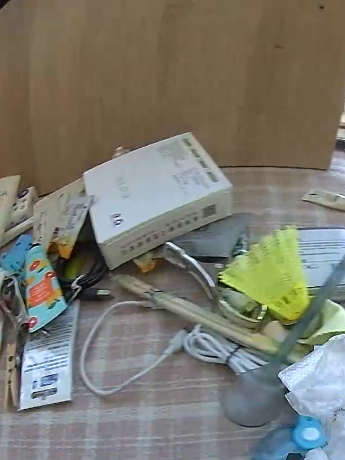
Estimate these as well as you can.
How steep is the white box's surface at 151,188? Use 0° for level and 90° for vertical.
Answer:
3°
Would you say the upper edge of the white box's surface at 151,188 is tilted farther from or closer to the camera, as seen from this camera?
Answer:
farther from the camera
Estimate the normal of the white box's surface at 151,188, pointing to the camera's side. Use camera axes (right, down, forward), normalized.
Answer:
x=-0.18, y=-0.69, z=-0.70
